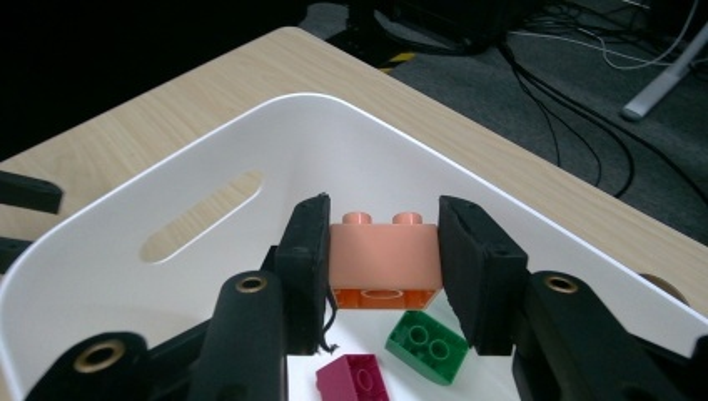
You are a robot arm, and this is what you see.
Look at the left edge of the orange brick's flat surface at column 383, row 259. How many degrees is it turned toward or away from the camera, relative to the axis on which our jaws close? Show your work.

Normal (right, down, forward): x=0.02, y=-0.28, z=-0.96
Line between the fingertips: x=1.00, y=0.01, z=0.01
Result: toward by 1 degree

